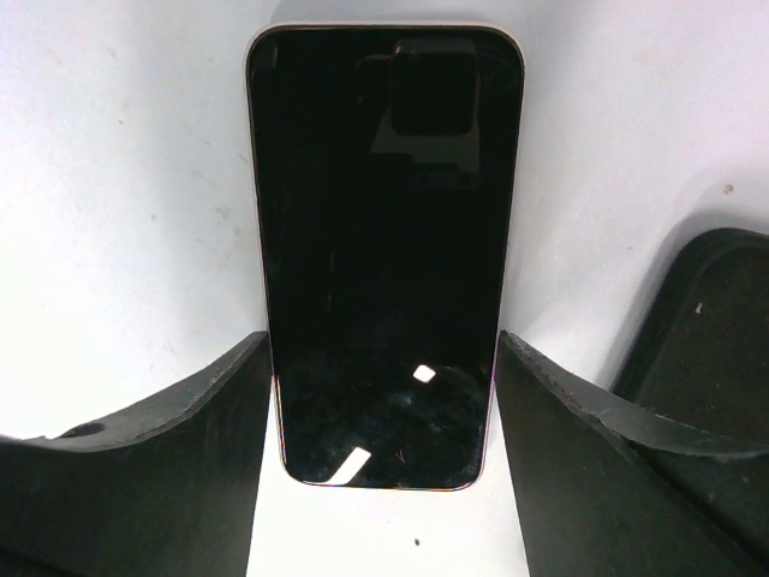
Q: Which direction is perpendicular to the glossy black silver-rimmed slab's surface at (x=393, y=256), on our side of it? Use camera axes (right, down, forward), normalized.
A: [-0.04, 0.36, -0.93]
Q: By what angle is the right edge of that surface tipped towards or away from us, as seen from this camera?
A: 2 degrees towards
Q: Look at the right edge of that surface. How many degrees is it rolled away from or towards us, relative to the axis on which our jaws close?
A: 2 degrees towards
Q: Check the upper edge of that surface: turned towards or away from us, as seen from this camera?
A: towards
